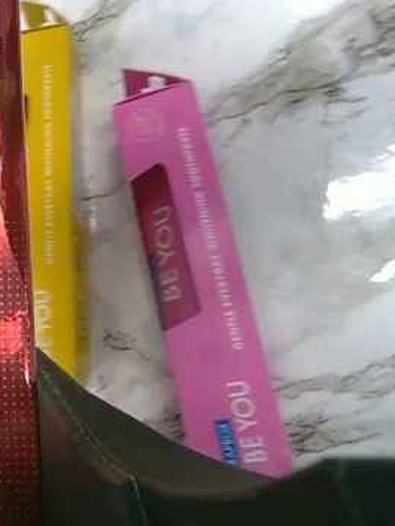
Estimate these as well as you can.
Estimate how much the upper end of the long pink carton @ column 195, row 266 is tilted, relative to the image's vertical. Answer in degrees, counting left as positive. 13
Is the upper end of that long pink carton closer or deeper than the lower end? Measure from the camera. Deeper
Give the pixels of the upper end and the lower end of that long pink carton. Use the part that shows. column 146, row 63 and column 243, row 477
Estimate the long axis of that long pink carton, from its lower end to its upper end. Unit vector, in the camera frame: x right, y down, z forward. [-0.21, -0.96, 0.18]
